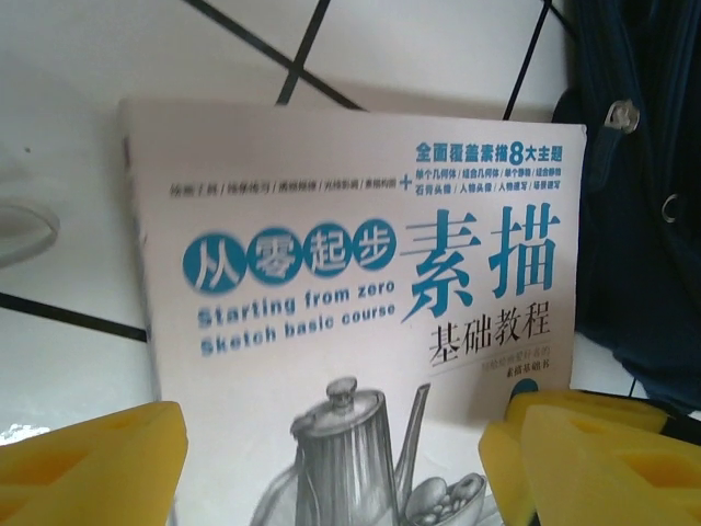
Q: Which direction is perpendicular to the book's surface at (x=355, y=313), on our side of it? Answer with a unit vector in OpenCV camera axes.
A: [0.47, 0.14, -0.87]
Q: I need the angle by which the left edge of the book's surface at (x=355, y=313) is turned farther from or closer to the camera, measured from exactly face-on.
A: closer by 30 degrees
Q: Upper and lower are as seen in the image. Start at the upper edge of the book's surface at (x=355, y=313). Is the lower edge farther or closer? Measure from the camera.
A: farther
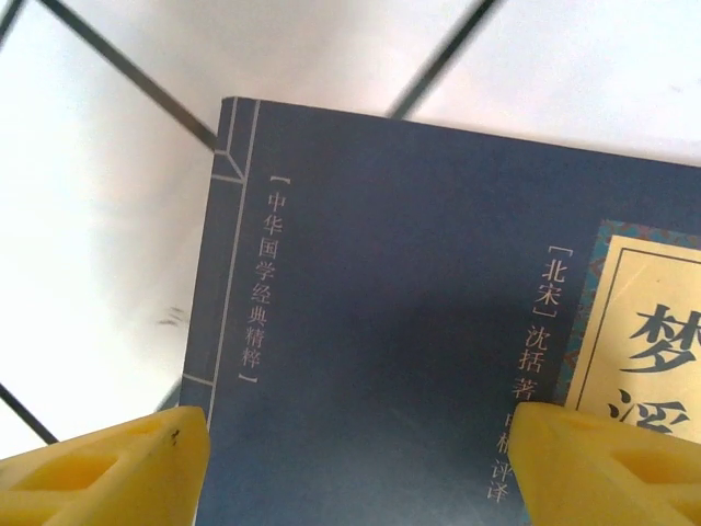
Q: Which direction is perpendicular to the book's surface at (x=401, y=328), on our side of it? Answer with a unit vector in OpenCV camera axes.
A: [-0.19, 0.07, -0.98]
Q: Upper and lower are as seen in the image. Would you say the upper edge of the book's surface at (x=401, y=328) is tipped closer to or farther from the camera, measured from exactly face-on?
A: closer
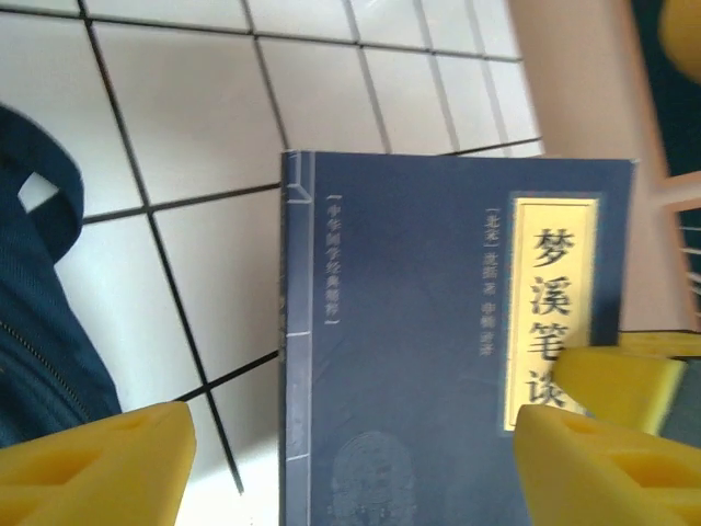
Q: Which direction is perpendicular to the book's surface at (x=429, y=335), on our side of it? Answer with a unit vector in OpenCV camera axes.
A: [0.10, 0.14, -0.98]
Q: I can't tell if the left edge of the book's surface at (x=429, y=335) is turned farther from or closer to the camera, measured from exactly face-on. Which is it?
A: closer
